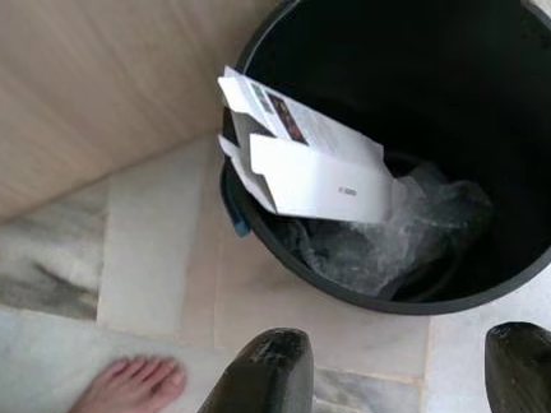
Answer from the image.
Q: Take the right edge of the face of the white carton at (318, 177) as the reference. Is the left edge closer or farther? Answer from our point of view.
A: Closer.
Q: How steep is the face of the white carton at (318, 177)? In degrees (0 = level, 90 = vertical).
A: 66 degrees.
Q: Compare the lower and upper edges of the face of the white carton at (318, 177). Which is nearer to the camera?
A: Upper.
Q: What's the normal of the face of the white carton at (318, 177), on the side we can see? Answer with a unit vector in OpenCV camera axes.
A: [0.79, 0.14, -0.60]
